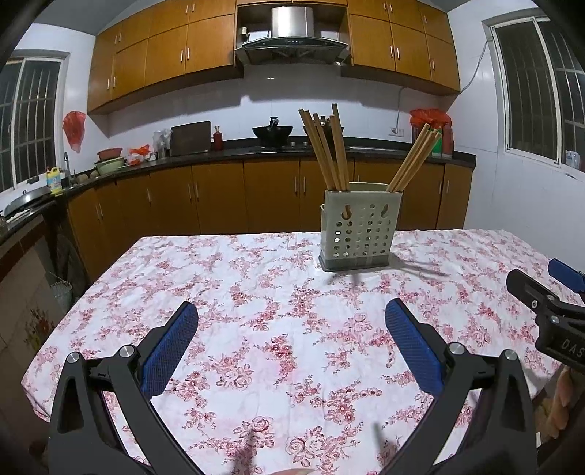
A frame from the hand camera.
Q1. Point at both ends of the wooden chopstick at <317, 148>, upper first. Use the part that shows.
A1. <302, 108> and <331, 189>

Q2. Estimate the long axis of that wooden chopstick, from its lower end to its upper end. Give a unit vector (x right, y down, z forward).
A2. [-0.35, -0.76, -0.54]

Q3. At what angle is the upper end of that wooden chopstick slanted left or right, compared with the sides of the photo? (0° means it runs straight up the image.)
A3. 19 degrees left

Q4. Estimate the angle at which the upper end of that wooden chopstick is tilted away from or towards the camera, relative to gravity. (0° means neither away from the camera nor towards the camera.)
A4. 13 degrees towards

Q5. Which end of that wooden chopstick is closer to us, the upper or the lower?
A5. Upper

